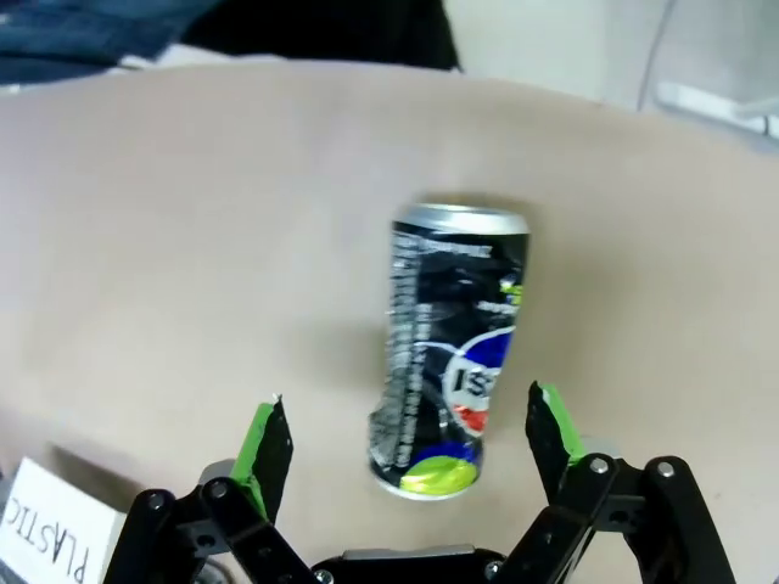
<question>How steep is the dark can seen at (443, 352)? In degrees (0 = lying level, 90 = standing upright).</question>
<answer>0 deg.</answer>
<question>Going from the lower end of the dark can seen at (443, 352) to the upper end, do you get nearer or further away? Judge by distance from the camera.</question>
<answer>Nearer.</answer>
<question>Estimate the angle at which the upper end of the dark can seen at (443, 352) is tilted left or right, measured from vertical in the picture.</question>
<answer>11 deg right.</answer>
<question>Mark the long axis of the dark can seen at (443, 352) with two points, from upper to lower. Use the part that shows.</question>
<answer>(469, 204) and (413, 498)</answer>
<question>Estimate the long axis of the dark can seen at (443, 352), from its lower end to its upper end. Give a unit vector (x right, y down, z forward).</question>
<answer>[0.14, -0.96, -0.23]</answer>
